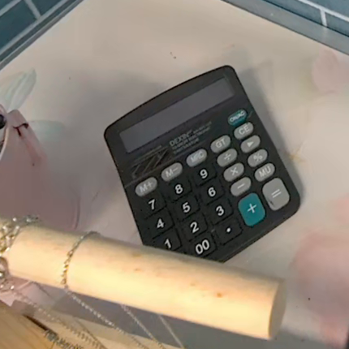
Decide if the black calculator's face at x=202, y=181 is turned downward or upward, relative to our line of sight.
up

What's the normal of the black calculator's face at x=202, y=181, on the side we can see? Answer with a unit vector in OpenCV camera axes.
(-0.25, -0.38, -0.89)

